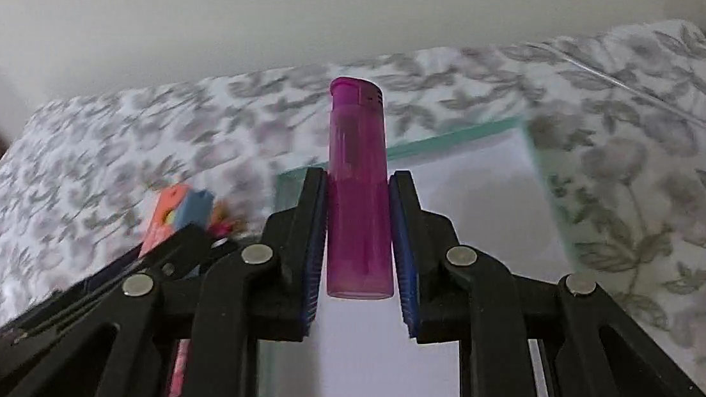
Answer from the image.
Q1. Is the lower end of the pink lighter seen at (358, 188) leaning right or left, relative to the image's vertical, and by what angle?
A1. 0 degrees

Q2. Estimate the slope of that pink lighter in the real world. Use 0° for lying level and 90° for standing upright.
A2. 5 degrees

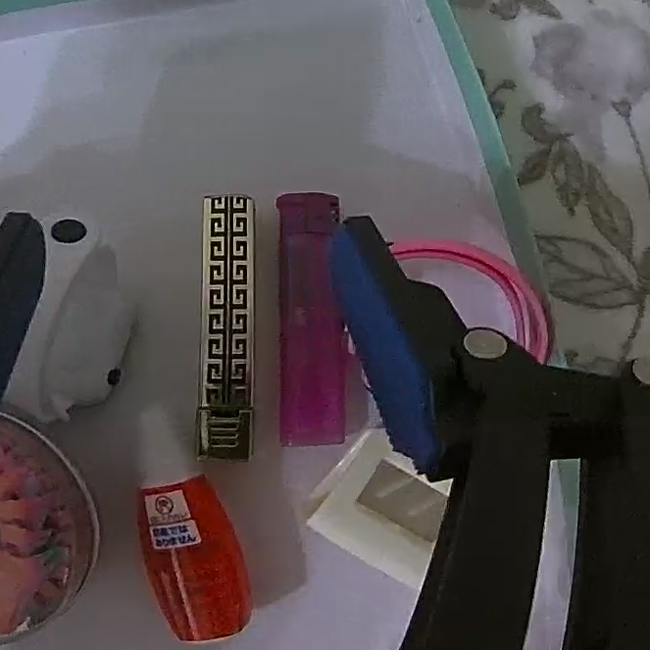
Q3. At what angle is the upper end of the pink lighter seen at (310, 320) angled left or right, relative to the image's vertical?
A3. 5 degrees left

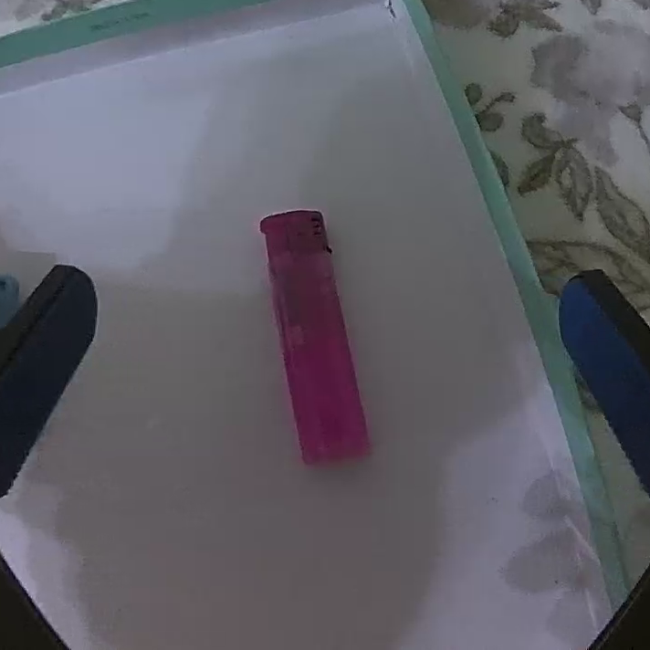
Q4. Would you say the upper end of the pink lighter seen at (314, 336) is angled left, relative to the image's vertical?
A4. yes

